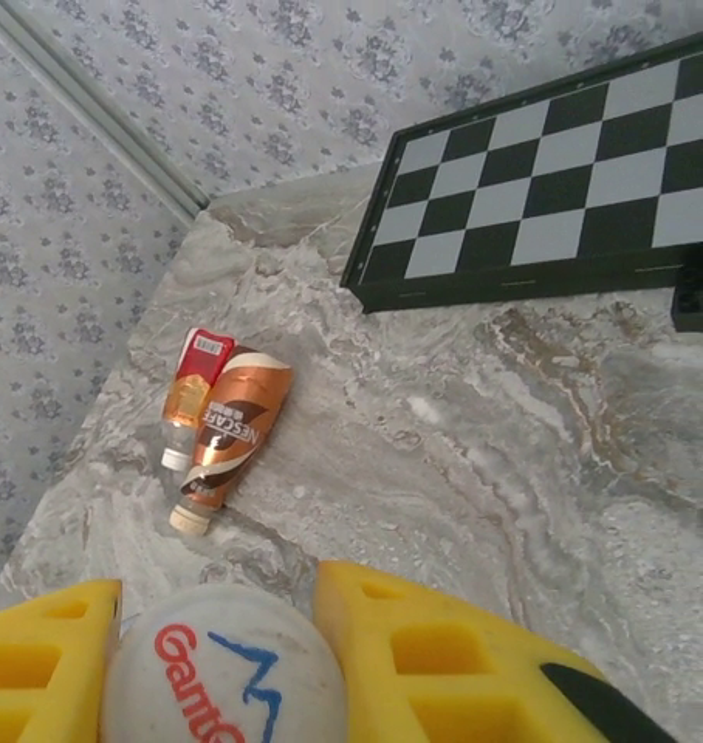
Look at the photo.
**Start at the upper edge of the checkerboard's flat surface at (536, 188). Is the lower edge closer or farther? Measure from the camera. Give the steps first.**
Normal (right, down, forward): [-0.49, -0.50, -0.71]
Result: Closer.

